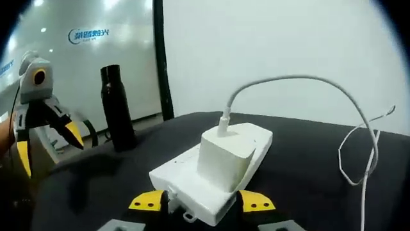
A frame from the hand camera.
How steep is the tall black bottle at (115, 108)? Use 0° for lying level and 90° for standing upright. 89 degrees.
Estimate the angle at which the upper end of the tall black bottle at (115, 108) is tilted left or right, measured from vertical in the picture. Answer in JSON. {"direction": "left", "degrees": 11}
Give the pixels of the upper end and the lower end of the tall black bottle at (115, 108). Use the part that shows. (110, 65) and (127, 150)
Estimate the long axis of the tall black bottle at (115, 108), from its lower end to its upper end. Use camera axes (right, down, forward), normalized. (-0.11, -0.97, -0.22)
